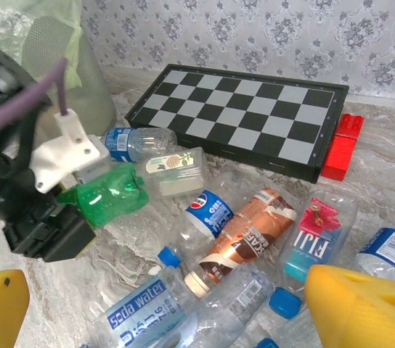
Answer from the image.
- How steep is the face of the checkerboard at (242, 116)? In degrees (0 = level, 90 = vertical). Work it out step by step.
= Normal (right, down, forward): (-0.16, -0.58, -0.80)
Up: (-0.14, -0.61, -0.78)
Result: 2 deg
